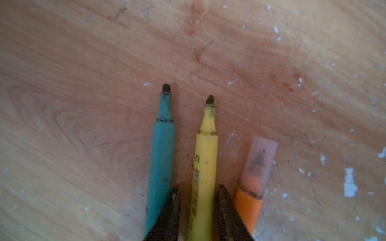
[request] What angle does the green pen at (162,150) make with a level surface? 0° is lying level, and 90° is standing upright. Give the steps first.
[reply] Ends: lower (155,234); upper (168,84)
Axis, upper to lower (right, down, forward): (-0.07, 1.00, -0.05)
Up: (-0.02, -0.04, -1.00)
Result: 1°
